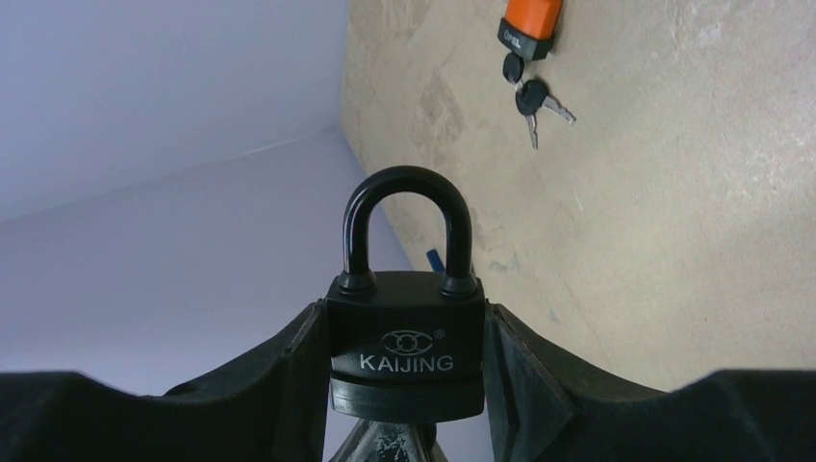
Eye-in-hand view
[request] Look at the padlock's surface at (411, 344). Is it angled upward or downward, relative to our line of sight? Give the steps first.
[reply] Normal (right, down, forward): [-0.01, 0.22, -0.97]
Result: Down.
